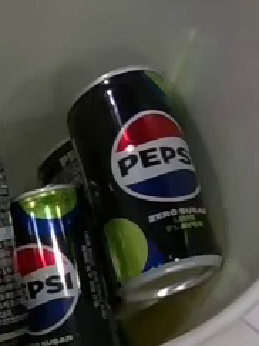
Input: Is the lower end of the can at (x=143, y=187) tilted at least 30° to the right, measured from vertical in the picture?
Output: Nope.
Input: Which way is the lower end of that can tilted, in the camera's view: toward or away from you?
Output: Toward.
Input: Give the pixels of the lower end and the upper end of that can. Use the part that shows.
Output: (x=169, y=295) and (x=113, y=71)
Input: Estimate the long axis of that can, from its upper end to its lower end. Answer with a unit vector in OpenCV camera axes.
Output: x=0.26, y=0.87, z=-0.41
